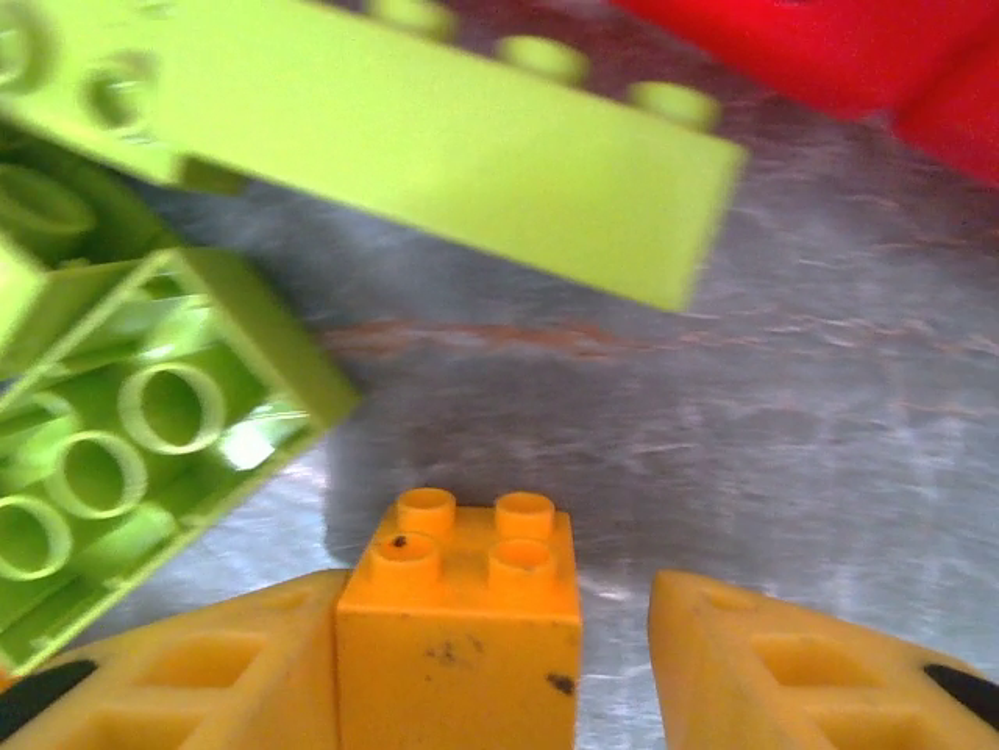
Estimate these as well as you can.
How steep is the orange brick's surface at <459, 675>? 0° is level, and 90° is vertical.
1 degree
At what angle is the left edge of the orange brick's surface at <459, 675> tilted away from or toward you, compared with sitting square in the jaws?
3 degrees away
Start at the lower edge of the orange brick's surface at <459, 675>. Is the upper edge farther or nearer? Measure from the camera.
nearer
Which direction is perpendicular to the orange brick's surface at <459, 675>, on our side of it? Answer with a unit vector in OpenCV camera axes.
[-0.06, 0.19, -0.98]
